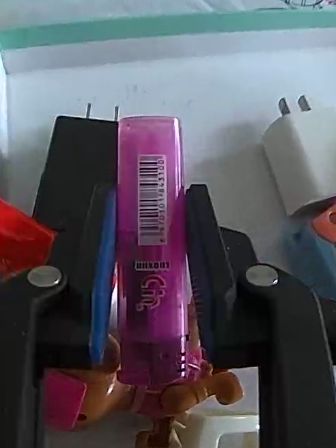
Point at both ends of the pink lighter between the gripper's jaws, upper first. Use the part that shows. [146, 117] and [155, 387]
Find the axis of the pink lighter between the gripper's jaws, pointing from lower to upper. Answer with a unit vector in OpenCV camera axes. [-0.04, -1.00, 0.08]
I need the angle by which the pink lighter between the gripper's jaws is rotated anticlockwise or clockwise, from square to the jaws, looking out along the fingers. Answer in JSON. {"direction": "anticlockwise", "degrees": 2}
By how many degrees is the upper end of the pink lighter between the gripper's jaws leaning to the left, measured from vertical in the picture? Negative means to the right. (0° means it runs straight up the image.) 2
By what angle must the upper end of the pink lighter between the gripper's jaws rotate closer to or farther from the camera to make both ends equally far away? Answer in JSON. {"turn": "closer", "degrees": 1}
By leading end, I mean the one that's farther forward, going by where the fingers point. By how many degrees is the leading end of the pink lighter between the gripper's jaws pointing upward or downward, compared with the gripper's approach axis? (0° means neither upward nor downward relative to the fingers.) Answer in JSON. {"direction": "up", "degrees": 52}
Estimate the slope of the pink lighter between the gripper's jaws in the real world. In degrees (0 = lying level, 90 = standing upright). 14°
